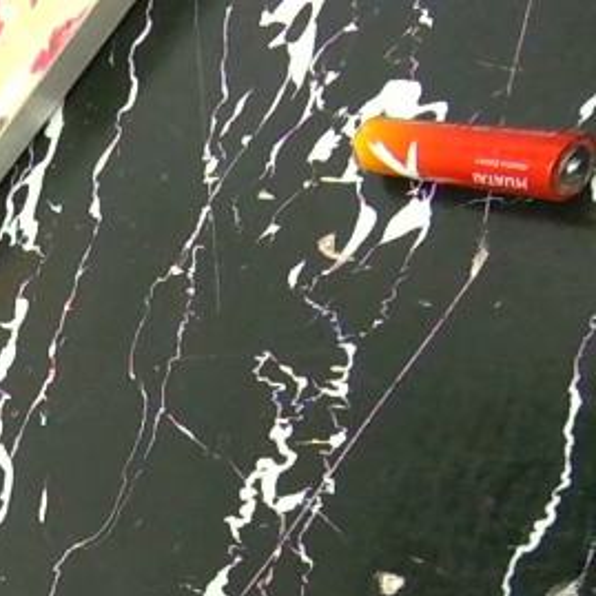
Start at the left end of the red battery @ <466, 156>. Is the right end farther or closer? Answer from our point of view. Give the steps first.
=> Ends: right <594, 169>; left <352, 142>
Axis, left to right (right, down, forward): (0.67, 0.27, -0.69)
Result: closer
